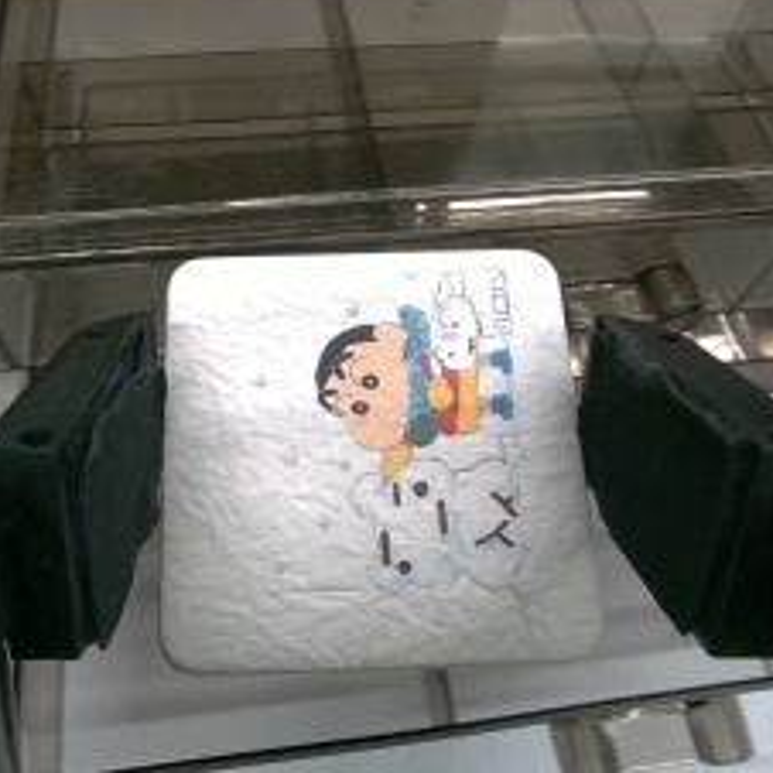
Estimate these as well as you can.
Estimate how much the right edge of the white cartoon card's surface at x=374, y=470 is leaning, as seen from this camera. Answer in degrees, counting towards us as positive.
-5
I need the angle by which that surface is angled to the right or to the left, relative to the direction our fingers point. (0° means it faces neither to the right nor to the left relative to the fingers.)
2° right.
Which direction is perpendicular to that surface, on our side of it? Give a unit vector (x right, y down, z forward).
[0.11, -0.18, -0.98]
